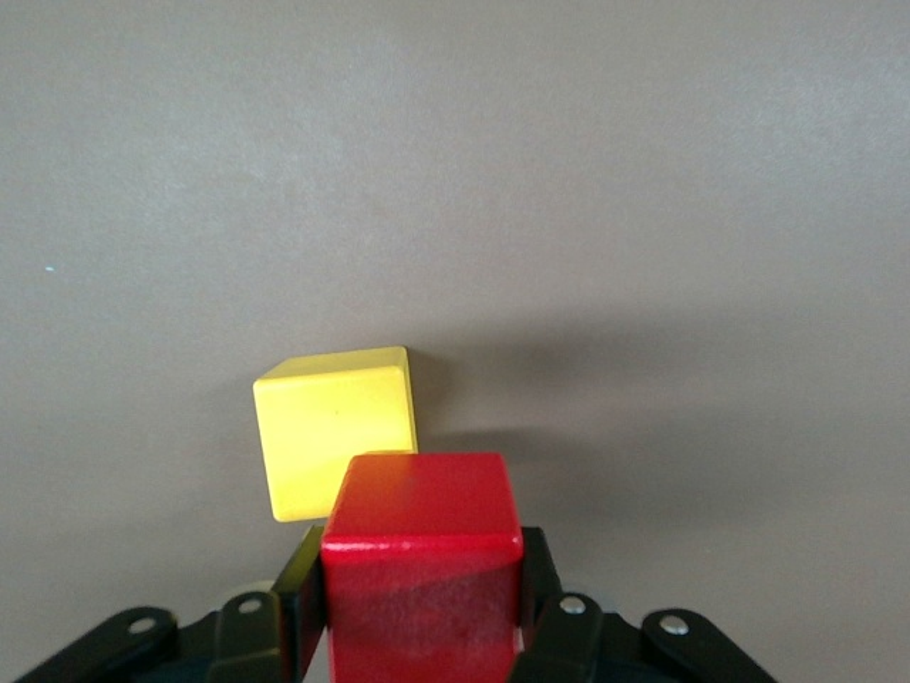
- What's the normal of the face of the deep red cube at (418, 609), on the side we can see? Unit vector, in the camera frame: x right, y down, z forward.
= [0.04, 0.18, -0.98]
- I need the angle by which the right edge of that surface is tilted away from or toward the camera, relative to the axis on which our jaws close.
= away by 2°
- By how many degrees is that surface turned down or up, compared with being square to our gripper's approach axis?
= down by 6°
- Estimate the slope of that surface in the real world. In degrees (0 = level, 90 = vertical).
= 3°
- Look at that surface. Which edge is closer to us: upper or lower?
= upper
